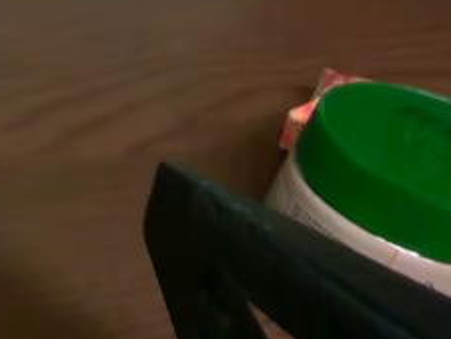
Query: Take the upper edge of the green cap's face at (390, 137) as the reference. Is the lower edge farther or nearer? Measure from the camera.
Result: nearer
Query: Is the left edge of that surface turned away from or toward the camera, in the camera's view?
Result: toward the camera
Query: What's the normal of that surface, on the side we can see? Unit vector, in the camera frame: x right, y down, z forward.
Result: [0.15, -0.74, -0.66]
